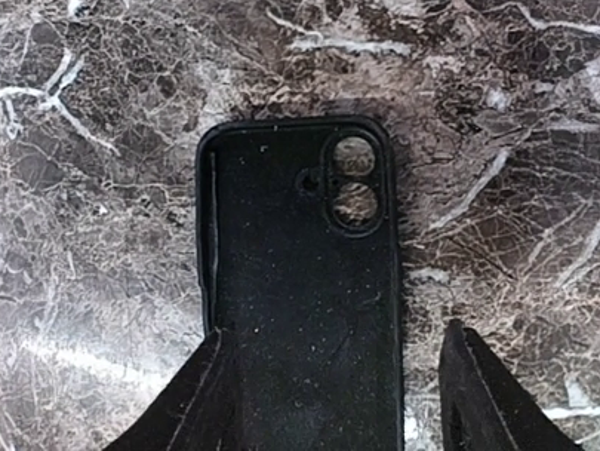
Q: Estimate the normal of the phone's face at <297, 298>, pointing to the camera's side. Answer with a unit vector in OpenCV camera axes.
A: (-0.19, 0.10, -0.98)
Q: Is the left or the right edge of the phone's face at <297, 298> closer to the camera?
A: right
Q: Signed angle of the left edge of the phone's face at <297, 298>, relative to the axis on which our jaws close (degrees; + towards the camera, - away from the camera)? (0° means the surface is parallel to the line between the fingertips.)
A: -6
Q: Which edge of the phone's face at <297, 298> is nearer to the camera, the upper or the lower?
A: upper
